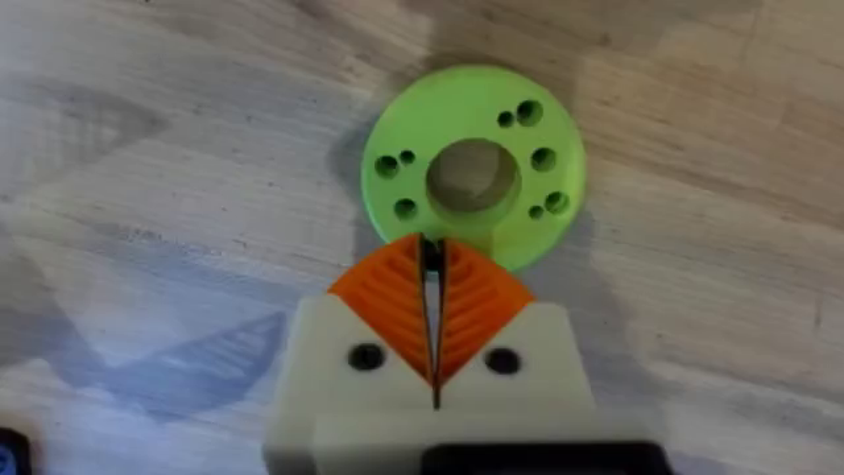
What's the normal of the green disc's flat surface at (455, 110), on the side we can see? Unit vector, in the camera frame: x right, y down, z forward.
(-0.02, 0.42, -0.91)
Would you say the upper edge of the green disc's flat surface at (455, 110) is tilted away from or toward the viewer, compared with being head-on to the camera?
Toward the viewer.
